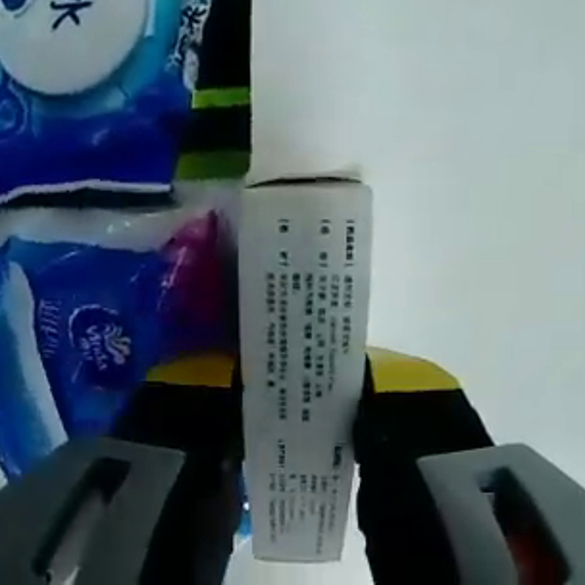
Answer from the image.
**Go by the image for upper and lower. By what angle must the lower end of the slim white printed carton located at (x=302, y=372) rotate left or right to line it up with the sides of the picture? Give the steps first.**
Ends: lower (x=295, y=562); upper (x=307, y=176)
Result: Turn it right by 2°.

